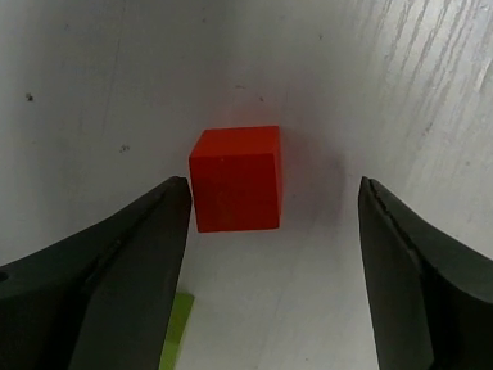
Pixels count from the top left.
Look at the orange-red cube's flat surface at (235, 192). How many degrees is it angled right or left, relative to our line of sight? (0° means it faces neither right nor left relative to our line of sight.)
5° left

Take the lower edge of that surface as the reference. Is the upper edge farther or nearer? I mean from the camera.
nearer

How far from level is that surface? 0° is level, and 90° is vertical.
3°

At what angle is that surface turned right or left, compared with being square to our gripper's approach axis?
2° right

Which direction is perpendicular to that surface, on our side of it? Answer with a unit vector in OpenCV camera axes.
(-0.06, 0.39, -0.92)

